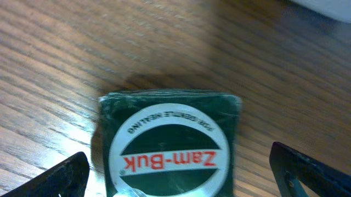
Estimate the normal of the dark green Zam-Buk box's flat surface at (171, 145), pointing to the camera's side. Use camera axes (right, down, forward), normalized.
(0.08, 0.08, -0.99)

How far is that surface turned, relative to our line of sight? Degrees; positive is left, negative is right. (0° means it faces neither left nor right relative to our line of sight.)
-3

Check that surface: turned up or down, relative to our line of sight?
down

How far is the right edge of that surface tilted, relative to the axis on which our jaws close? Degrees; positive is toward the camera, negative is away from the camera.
-4

